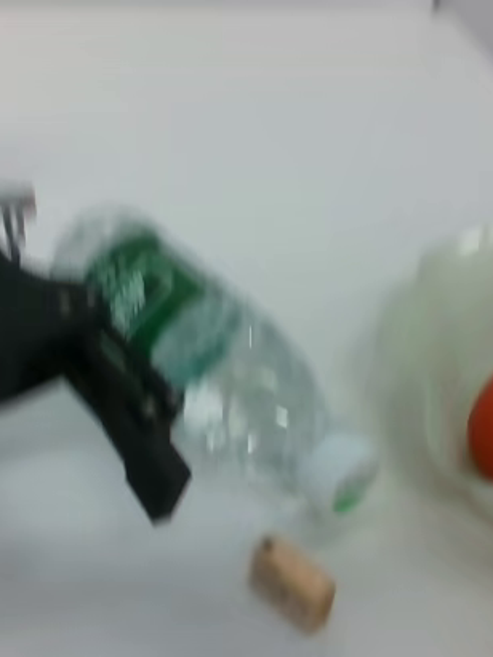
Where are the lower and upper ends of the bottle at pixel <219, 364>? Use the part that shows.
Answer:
<353, 508> and <83, 217>
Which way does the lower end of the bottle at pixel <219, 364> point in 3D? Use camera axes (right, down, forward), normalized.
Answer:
(0.64, 0.67, -0.38)
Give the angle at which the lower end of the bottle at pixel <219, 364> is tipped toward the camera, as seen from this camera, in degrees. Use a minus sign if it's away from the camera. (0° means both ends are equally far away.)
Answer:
23
